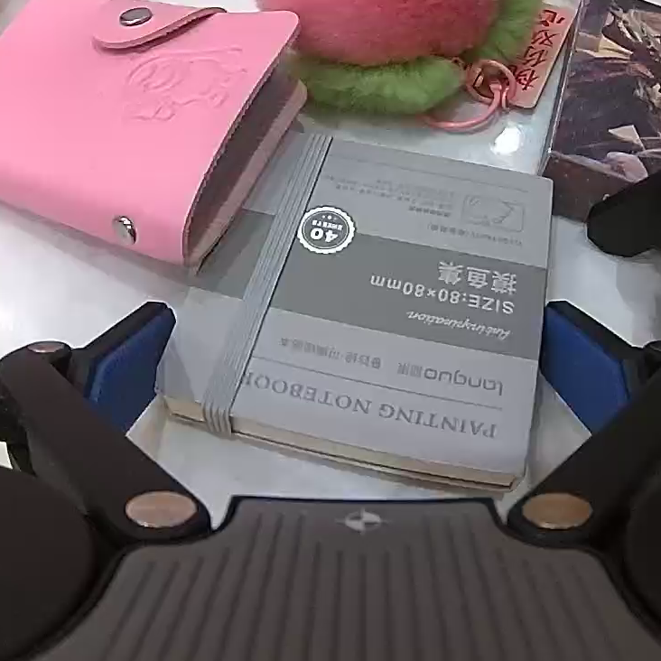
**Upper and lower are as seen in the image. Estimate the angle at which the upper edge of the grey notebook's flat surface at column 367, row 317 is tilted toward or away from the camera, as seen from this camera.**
away by 24°

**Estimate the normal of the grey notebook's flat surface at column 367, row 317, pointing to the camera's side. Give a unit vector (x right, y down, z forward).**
x=-0.04, y=-0.39, z=-0.92

